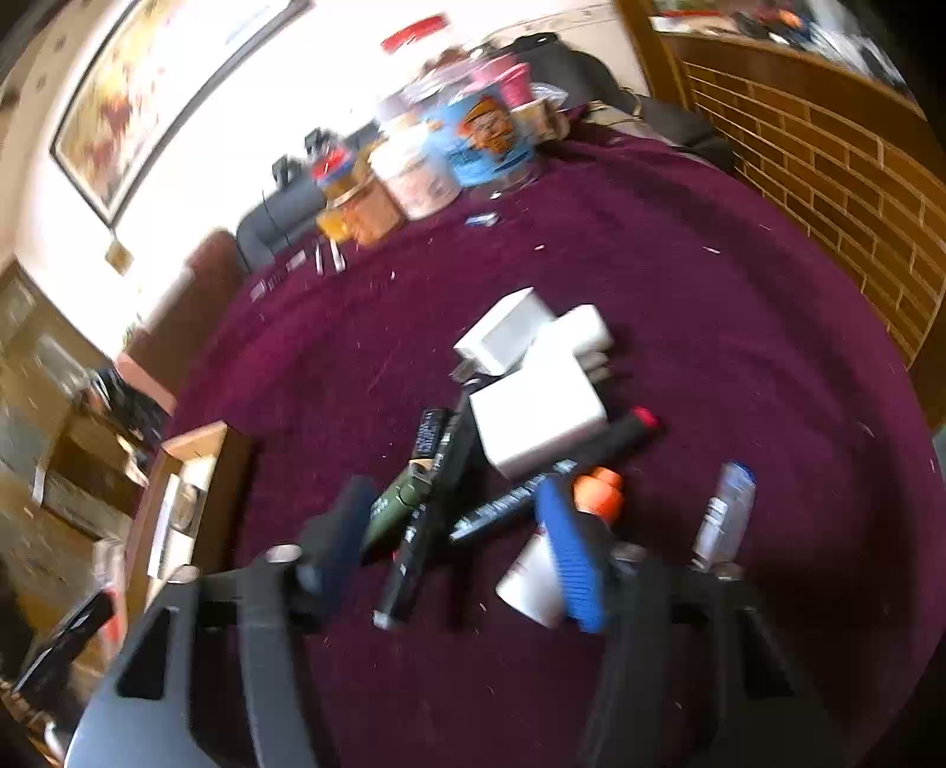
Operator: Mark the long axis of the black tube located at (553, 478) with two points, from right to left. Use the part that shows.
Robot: (653, 413) and (447, 536)
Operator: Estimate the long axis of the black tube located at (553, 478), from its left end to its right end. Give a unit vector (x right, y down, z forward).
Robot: (0.84, -0.53, -0.09)
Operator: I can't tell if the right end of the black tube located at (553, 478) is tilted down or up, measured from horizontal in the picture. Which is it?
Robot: up
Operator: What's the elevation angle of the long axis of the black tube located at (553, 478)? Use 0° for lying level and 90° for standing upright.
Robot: 0°
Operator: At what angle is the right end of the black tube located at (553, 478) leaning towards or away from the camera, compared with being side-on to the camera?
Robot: 2° towards
